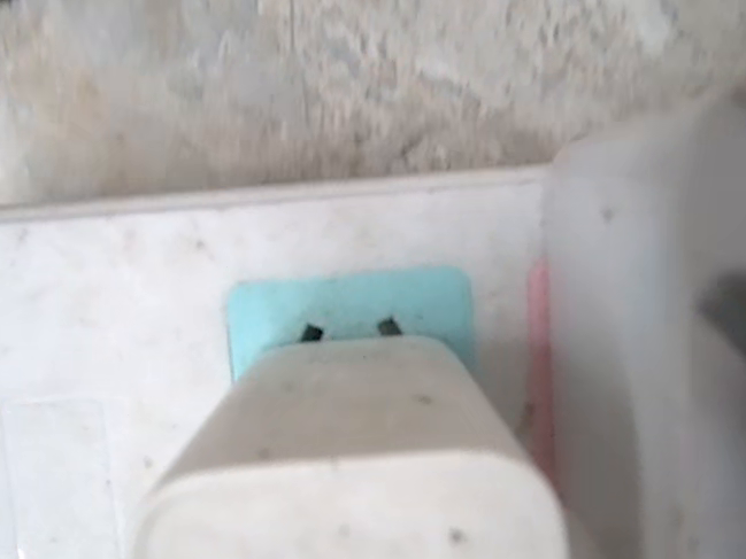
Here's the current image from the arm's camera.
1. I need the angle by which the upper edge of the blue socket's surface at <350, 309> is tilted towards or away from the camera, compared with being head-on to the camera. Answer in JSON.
{"direction": "towards", "degrees": 6}
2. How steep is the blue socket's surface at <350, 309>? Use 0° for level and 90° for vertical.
1 degree
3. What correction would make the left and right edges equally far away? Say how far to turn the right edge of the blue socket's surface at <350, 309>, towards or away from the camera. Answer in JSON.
{"turn": "away", "degrees": 1}
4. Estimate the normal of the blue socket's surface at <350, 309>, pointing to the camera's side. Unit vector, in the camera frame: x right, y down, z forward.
[0.00, 0.07, -1.00]
